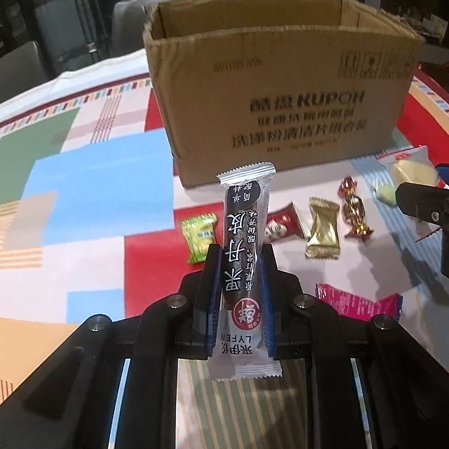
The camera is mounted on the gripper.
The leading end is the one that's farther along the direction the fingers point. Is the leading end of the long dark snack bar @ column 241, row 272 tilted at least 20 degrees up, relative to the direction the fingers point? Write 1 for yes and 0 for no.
1
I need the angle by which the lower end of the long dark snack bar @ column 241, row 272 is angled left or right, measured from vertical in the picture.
left by 2 degrees
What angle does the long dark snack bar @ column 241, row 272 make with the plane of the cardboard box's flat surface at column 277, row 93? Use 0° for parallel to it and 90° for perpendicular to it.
76 degrees
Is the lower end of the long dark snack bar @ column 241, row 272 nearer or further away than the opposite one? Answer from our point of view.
nearer
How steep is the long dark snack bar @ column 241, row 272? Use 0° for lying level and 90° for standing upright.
4 degrees
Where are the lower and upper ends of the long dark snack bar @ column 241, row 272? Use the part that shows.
column 237, row 380 and column 245, row 162
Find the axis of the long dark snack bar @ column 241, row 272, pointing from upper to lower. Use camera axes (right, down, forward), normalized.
(-0.07, 0.90, -0.44)
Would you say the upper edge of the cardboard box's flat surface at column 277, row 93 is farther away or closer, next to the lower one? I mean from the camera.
closer
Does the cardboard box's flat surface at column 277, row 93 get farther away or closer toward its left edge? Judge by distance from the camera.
closer
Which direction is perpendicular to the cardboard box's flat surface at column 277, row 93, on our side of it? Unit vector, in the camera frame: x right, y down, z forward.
(0.17, 0.86, -0.48)
